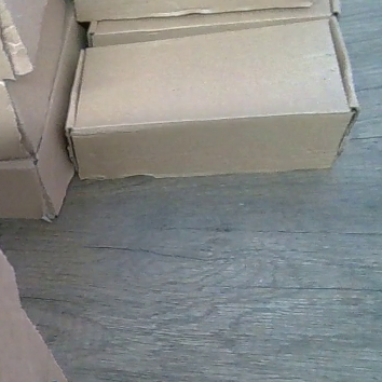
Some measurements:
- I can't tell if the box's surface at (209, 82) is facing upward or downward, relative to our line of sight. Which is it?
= Up.
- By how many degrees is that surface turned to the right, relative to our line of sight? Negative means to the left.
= 3
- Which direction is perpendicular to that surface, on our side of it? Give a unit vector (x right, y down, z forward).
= (0.04, -0.60, -0.80)
